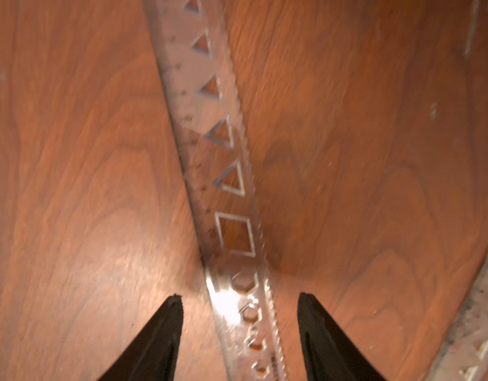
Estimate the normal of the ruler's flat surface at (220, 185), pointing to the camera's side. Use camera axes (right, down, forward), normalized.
(0.07, 0.19, -0.98)

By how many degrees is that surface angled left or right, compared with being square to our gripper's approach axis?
Right by 5°

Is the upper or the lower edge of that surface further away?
The lower edge

